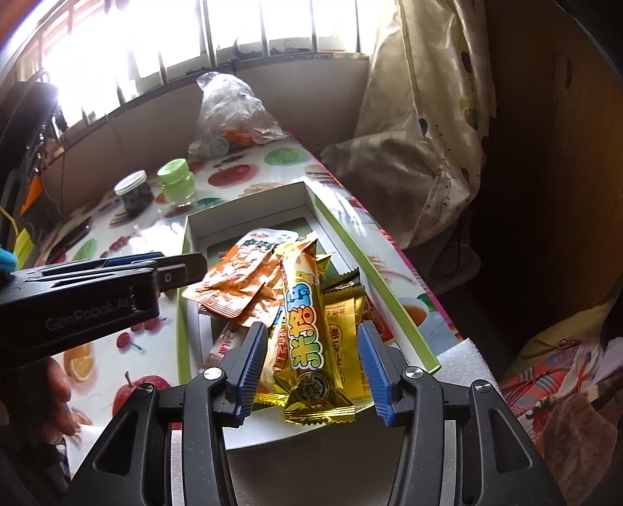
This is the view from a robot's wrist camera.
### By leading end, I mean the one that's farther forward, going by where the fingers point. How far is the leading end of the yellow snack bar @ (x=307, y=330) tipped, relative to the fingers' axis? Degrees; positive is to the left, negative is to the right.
9

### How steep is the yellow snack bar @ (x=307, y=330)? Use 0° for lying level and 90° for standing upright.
2 degrees

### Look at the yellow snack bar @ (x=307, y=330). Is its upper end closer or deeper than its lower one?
deeper

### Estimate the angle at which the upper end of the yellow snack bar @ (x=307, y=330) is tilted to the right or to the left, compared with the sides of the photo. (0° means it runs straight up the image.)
left by 8 degrees

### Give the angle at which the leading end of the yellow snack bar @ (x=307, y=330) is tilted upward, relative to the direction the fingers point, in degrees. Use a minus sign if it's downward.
34

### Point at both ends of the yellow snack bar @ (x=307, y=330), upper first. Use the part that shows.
(x=294, y=234) and (x=322, y=425)

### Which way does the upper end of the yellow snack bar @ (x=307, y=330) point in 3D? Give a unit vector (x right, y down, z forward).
[-0.14, -0.72, 0.69]

